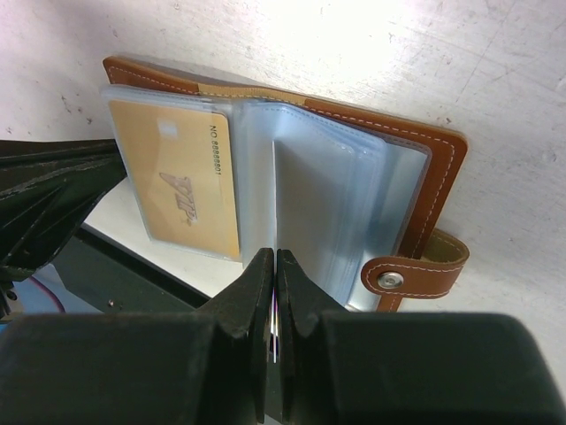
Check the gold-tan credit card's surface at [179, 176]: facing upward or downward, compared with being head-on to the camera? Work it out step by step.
Normal (right, down, forward): x=-0.34, y=0.61, z=-0.72
Result: downward

